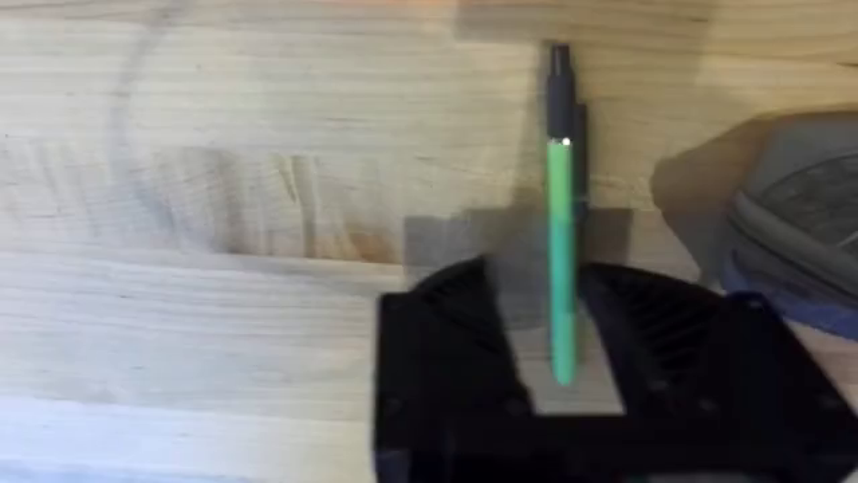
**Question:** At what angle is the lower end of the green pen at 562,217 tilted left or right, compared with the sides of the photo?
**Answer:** 0 deg

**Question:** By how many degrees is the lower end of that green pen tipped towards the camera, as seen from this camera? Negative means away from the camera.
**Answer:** -19

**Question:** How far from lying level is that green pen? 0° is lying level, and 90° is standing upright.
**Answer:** 2 deg

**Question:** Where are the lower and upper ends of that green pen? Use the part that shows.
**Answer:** 564,384 and 561,44

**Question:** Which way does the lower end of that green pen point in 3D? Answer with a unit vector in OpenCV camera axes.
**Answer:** [0.10, 0.94, 0.33]

